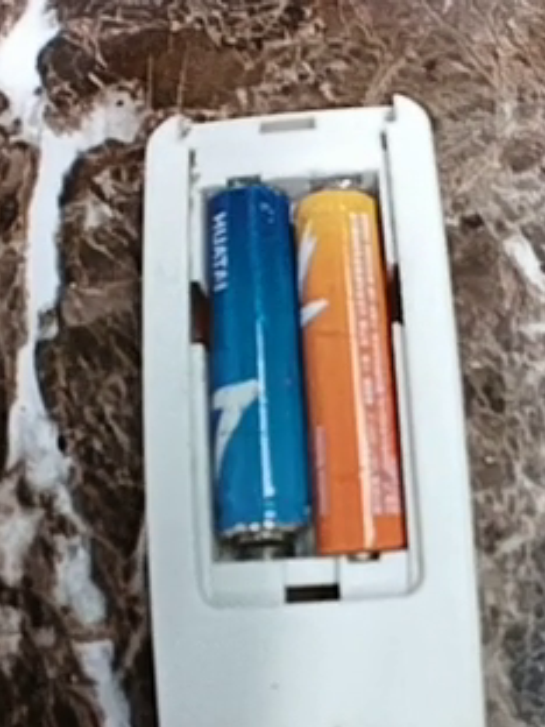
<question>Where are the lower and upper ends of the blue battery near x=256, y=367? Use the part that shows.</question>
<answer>x=267, y=549 and x=247, y=184</answer>
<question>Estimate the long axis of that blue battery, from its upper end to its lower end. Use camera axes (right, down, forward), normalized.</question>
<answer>(0.06, 0.94, -0.34)</answer>
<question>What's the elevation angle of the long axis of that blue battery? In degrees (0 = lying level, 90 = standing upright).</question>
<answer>2 degrees.</answer>
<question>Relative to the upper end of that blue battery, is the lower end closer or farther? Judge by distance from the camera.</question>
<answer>Closer.</answer>
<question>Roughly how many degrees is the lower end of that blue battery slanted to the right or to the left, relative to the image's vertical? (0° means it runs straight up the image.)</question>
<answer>3 degrees right.</answer>
